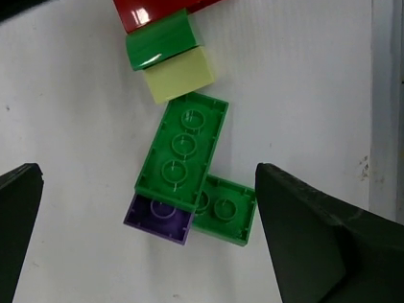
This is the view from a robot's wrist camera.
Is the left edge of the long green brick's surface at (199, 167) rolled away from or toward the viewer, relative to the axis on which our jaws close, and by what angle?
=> away by 2°
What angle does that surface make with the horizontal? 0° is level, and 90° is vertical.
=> 34°
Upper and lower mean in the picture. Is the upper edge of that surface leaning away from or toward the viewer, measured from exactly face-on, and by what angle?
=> away by 16°
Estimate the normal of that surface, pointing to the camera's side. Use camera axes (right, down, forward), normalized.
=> [0.06, -0.31, -0.95]
